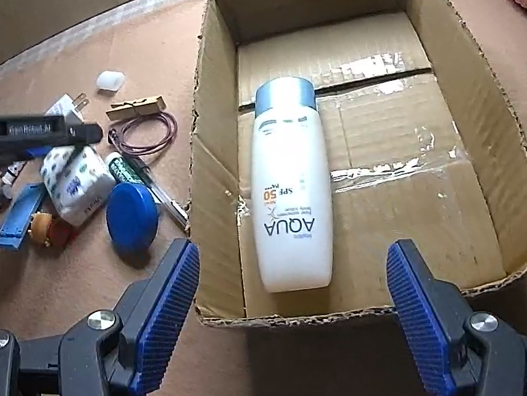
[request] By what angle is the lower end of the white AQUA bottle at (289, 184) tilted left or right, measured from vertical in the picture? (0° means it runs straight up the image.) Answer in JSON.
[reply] {"direction": "right", "degrees": 3}
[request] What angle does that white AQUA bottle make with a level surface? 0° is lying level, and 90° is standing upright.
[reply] 0 deg
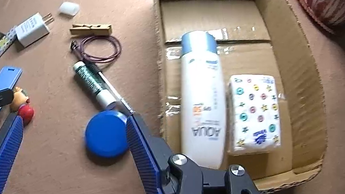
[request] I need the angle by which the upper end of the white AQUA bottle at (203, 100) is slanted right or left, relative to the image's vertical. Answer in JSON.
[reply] {"direction": "left", "degrees": 3}
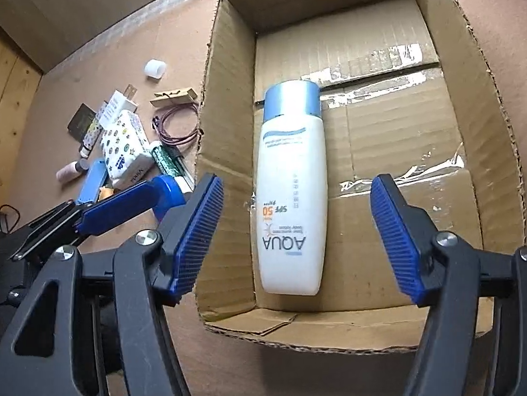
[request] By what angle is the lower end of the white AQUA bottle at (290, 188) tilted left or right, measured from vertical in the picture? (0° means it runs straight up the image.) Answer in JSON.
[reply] {"direction": "left", "degrees": 2}
